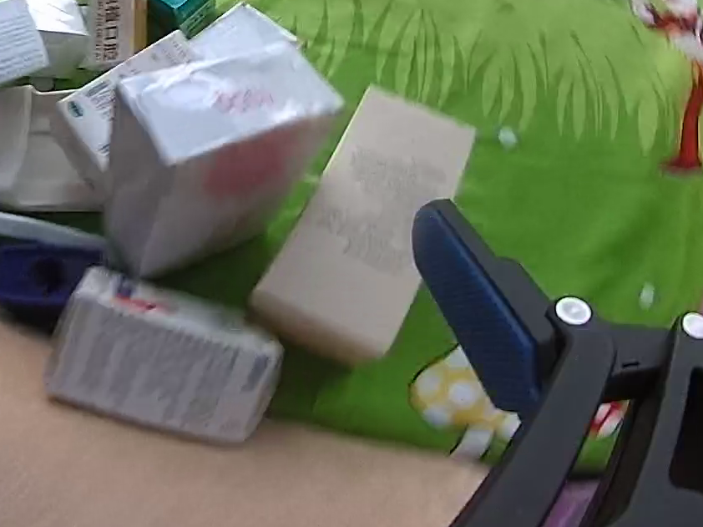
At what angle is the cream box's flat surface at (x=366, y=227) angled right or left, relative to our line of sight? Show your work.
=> Normal (right, down, forward): x=0.17, y=-0.26, z=-0.95
Result: 11° right.
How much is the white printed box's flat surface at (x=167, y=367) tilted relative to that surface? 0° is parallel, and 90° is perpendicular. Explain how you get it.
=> Normal (right, down, forward): x=0.34, y=0.21, z=-0.92
Other normal: x=0.17, y=-0.26, z=-0.95
Result: 29°.
